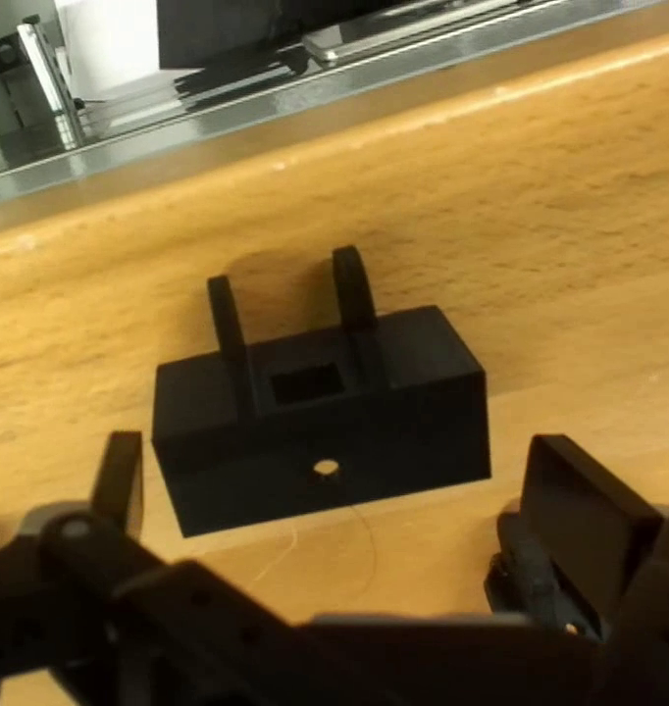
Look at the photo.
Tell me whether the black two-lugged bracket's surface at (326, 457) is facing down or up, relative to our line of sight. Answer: Down
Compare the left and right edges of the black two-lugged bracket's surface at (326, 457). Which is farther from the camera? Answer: Right
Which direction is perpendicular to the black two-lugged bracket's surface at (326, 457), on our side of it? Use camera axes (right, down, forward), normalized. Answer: x=0.17, y=0.43, z=-0.89
